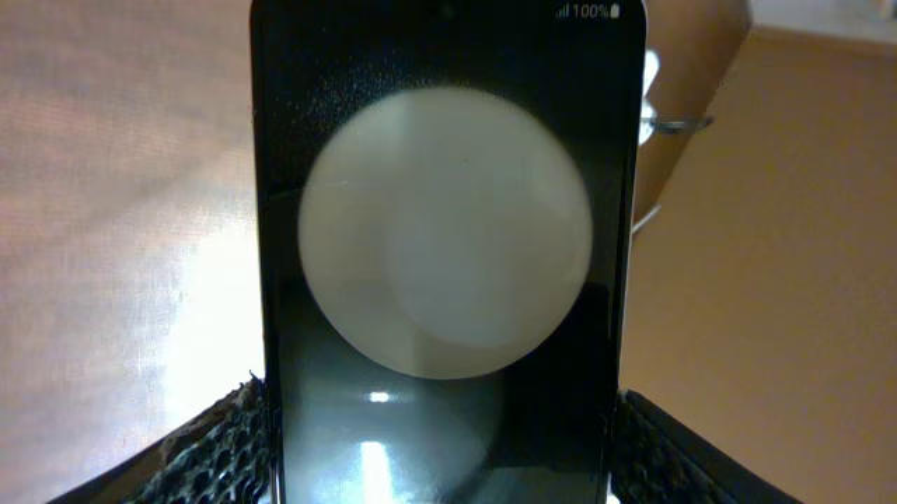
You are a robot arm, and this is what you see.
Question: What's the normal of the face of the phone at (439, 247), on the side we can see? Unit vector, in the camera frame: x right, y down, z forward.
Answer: (0.02, 0.17, -0.99)

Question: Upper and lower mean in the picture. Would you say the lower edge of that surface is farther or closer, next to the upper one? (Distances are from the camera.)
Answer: Farther

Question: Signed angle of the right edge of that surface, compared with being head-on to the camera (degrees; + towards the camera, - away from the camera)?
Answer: 0

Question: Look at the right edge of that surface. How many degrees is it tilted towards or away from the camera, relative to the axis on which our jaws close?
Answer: 2 degrees away

